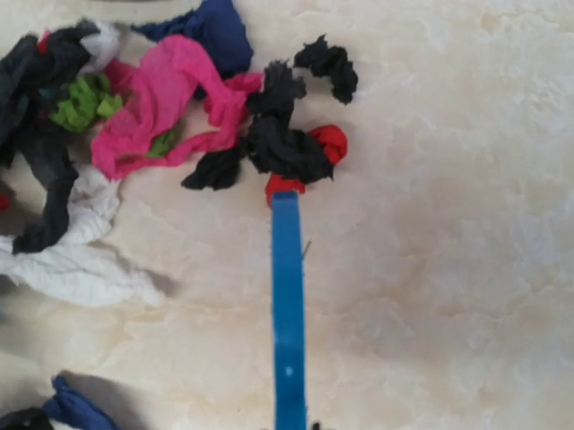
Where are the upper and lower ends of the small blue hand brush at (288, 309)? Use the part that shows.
(284, 192) and (292, 429)
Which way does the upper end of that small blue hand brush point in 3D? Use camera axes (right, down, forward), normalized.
(-0.03, -1.00, -0.08)
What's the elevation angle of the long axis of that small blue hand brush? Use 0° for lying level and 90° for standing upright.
19 deg
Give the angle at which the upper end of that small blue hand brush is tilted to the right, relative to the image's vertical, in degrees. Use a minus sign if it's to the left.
-2
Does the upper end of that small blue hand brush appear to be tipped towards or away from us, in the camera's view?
towards
